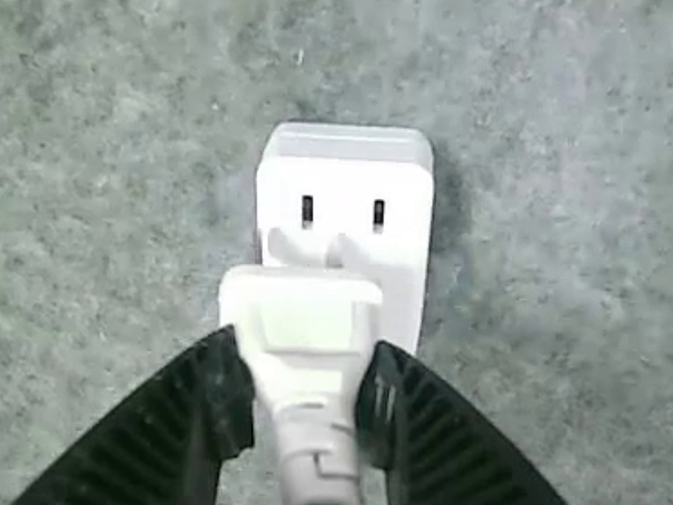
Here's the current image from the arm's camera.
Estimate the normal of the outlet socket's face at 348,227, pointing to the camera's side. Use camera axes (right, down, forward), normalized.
x=-0.07, y=0.45, z=-0.89

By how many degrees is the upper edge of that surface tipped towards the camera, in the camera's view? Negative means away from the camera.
25

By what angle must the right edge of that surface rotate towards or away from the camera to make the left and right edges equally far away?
Turn it away from the camera by 4°.

